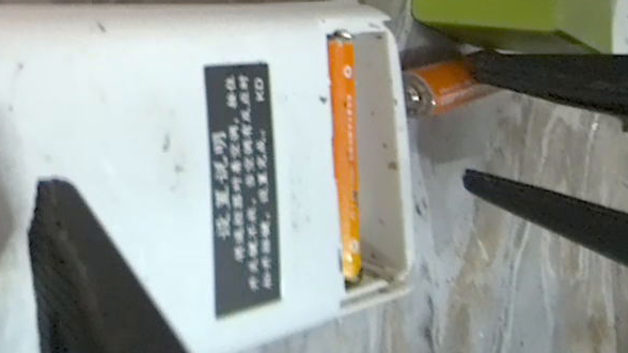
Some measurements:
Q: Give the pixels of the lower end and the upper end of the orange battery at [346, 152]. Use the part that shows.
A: [352, 284] and [340, 32]
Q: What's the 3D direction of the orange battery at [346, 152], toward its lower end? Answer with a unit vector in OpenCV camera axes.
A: (-0.06, 0.99, 0.13)
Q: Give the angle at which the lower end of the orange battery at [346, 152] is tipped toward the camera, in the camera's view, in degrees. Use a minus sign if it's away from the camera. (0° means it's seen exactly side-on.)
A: -6
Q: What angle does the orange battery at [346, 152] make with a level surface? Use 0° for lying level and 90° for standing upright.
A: 1°
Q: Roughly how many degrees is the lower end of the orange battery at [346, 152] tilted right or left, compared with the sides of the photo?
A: 3° right
